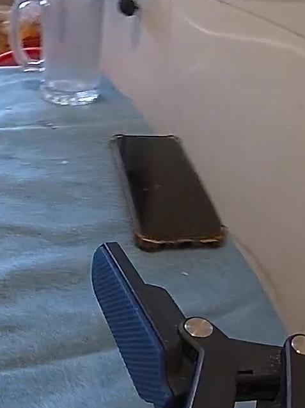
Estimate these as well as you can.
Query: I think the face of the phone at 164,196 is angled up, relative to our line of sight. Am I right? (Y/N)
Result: Y
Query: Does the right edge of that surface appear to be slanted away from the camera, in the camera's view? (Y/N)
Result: Y
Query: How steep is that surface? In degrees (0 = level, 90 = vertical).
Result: 4°
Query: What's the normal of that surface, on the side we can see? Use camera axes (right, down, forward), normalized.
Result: x=0.17, y=-0.77, z=-0.62
